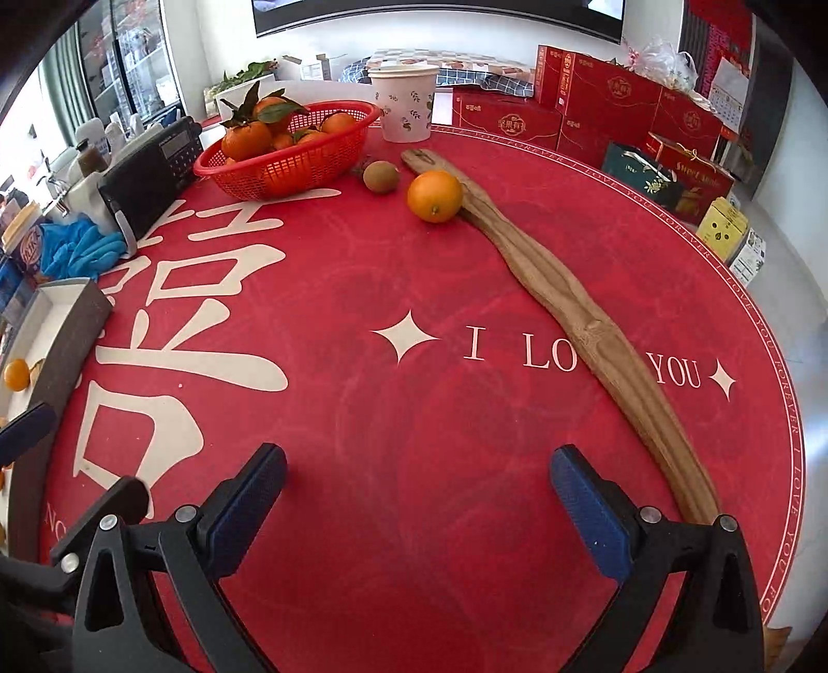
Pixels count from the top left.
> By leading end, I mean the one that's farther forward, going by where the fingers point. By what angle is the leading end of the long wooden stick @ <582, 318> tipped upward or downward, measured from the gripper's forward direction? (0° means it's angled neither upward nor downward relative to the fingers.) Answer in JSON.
{"direction": "up", "degrees": 42}
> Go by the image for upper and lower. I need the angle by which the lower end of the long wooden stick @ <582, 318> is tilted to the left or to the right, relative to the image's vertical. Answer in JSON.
{"direction": "right", "degrees": 38}
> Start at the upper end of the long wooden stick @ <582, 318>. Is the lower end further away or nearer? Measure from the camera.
nearer
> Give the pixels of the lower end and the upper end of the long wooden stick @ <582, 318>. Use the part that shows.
<703, 527> and <409, 144>
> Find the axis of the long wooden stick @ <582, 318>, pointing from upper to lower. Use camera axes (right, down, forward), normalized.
(0.37, 0.75, -0.55)
